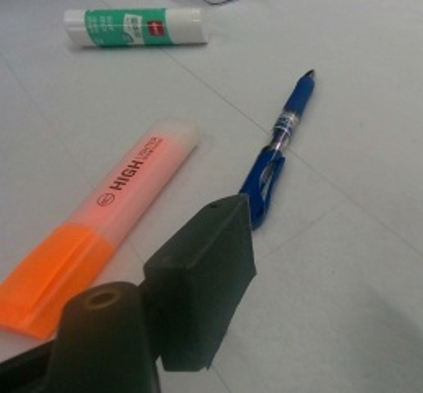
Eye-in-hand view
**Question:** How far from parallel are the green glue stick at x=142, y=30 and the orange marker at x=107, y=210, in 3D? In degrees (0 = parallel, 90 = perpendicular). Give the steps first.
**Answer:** Ends: right x=207, y=29; left x=66, y=30
Axis, left to right (right, down, forward): x=0.97, y=-0.06, z=-0.23
Other ends: upper x=183, y=118; lower x=8, y=328
Other axis, lower to upper: x=0.40, y=-0.73, z=0.56
Result: 72 degrees

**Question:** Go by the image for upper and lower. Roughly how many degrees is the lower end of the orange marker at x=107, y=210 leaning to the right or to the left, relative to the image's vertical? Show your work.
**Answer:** Ends: lower x=8, y=328; upper x=183, y=118
Result: to the left by 40 degrees

